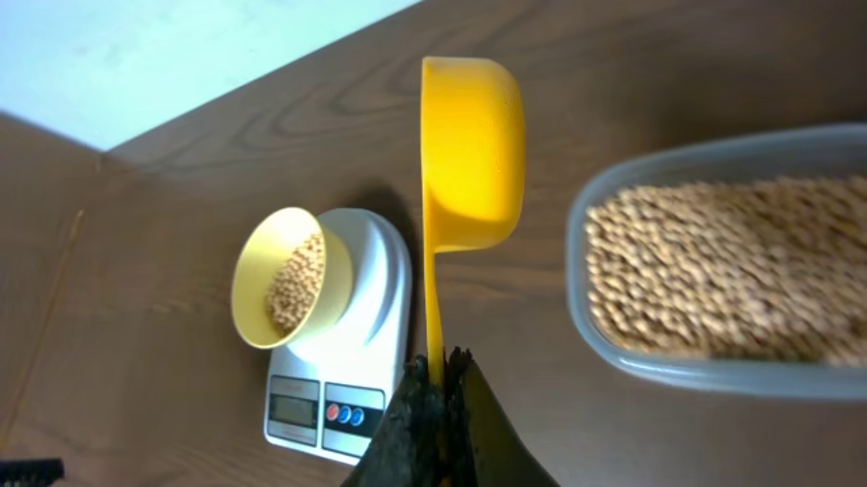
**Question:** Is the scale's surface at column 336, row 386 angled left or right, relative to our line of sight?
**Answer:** Left

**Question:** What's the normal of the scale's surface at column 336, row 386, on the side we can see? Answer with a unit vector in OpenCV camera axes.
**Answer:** x=-0.53, y=-0.16, z=-0.83

